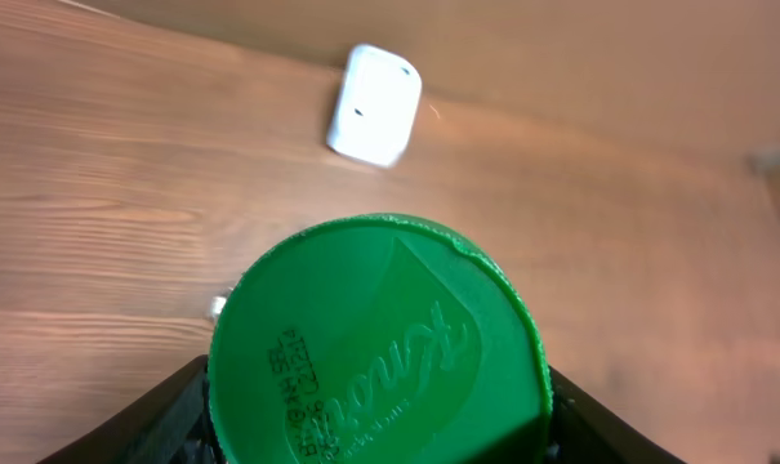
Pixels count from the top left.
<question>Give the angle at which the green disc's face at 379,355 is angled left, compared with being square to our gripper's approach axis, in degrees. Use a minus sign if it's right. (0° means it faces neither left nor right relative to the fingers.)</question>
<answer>7</answer>
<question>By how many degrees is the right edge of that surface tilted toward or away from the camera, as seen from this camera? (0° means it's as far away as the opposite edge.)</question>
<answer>5 degrees toward.</answer>
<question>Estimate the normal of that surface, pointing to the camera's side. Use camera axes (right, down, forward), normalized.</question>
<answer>(-0.06, -0.08, -1.00)</answer>
